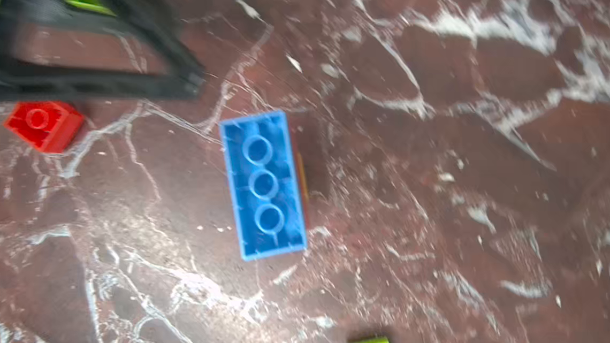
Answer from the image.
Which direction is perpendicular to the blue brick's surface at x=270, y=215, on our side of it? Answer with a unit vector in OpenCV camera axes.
(-0.08, -0.07, -0.99)
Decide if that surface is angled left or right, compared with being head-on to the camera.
left
